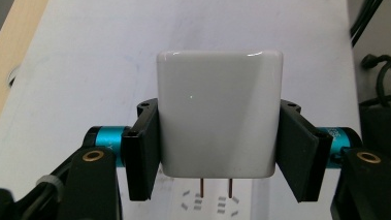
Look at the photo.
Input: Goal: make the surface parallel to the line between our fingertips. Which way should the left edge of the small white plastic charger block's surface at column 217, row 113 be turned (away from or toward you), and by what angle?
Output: Turn it 1 deg toward me
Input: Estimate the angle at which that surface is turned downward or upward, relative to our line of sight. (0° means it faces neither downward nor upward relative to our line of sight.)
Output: 12 deg down
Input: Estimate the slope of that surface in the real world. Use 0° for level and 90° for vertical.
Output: 34 deg
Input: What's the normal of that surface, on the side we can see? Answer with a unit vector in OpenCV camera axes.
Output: [-0.03, 0.19, -0.98]
